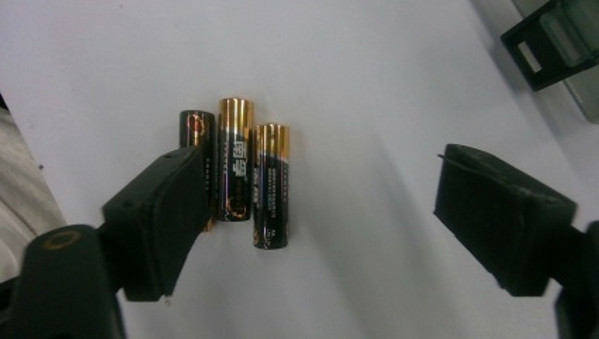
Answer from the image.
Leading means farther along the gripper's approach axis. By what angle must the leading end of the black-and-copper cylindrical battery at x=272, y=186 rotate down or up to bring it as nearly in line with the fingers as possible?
Turn it 72° down.
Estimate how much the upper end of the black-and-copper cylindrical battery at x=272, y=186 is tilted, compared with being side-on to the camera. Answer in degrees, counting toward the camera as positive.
3
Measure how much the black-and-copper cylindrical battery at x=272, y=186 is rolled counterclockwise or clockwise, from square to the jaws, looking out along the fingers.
0°.
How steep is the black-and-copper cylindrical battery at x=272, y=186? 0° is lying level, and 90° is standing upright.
1°.
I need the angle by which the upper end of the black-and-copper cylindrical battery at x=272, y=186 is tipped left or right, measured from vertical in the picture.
1° right.
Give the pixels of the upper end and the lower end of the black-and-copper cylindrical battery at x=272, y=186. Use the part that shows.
x=273, y=124 and x=271, y=249
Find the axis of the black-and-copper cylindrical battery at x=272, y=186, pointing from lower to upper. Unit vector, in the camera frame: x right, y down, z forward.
[0.01, -1.00, 0.00]
